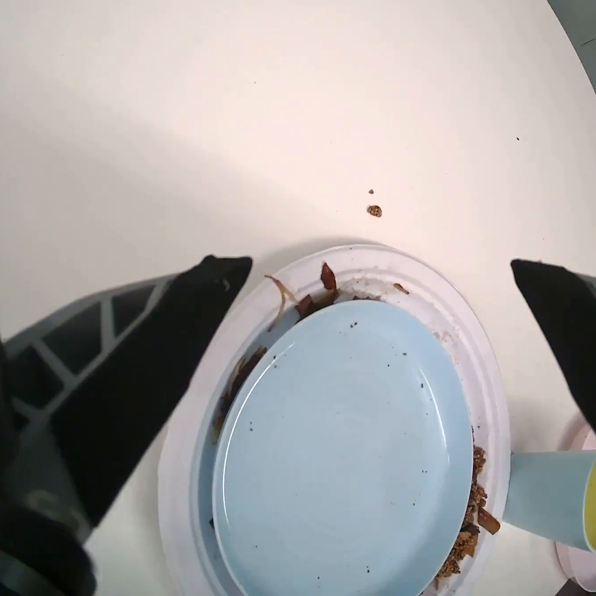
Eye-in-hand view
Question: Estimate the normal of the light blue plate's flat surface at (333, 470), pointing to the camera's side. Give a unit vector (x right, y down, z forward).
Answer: (0.52, -0.04, -0.86)

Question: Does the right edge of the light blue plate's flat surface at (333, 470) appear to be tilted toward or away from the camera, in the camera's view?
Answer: Away

